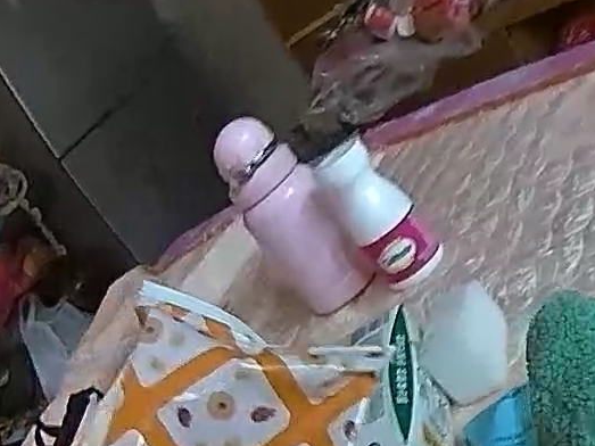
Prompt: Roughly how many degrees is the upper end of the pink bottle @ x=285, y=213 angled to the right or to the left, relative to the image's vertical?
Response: To the left by 29°.

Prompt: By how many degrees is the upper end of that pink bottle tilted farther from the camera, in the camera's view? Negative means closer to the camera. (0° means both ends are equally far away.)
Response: -10

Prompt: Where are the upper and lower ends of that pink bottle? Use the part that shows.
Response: x=235, y=119 and x=340, y=307

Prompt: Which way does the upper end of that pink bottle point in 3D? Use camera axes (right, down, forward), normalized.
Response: [-0.51, -0.84, -0.19]

